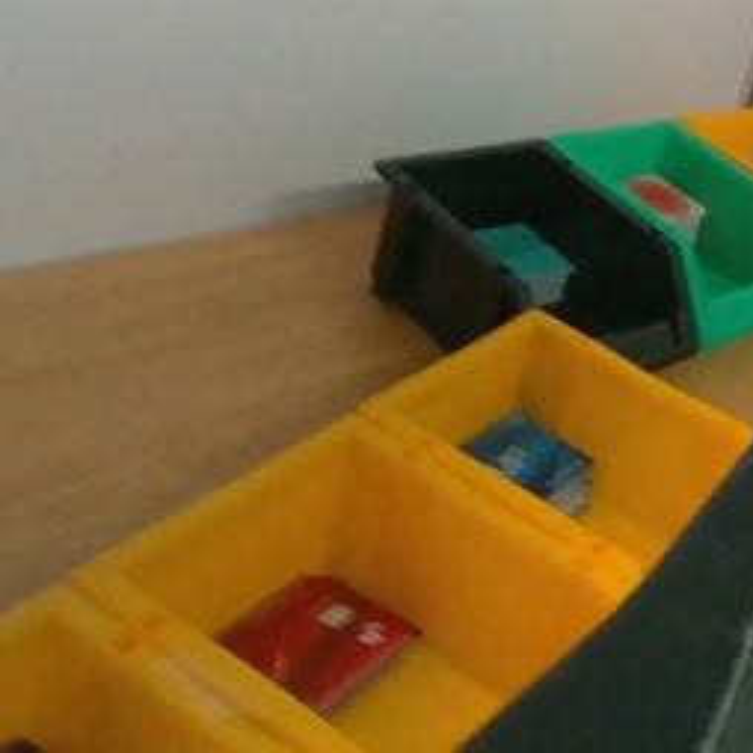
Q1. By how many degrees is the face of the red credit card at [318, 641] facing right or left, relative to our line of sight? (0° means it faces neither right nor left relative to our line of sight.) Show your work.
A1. Normal (right, down, forward): [0.14, -0.80, -0.59]
Result: 8 deg right.

